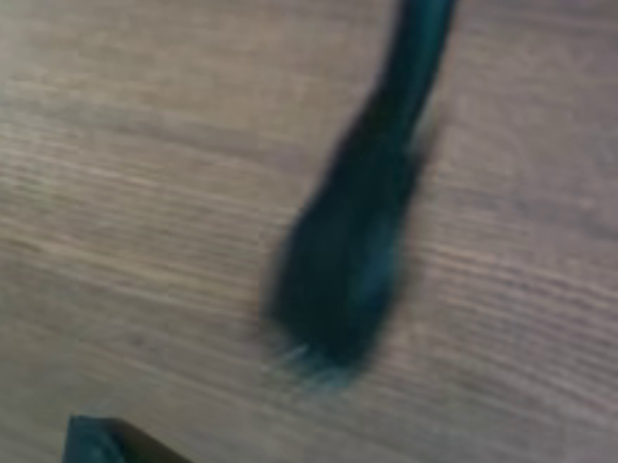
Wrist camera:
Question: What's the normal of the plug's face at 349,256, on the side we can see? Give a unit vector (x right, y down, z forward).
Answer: (0.08, -0.10, -0.99)

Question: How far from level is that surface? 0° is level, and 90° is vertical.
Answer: 0 degrees.

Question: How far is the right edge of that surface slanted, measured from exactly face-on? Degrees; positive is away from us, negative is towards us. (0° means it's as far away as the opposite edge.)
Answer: 6

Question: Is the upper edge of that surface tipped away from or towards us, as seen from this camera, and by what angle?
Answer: 4 degrees away from us.

